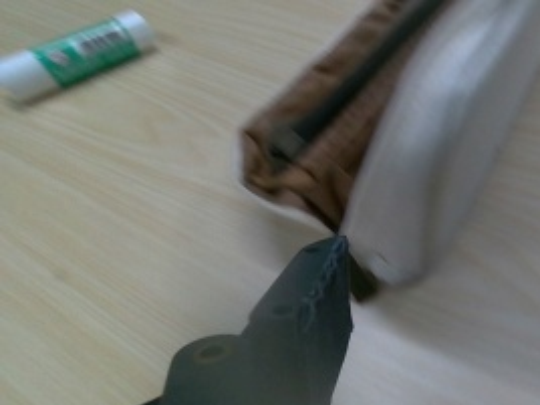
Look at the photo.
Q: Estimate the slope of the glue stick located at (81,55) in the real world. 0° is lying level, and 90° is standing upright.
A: 1°
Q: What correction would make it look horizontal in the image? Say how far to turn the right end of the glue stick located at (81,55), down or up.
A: turn it 23° down
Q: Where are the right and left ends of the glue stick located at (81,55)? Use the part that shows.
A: (148,26) and (3,88)
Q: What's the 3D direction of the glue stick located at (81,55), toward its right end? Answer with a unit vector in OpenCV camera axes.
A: [0.77, -0.59, 0.23]
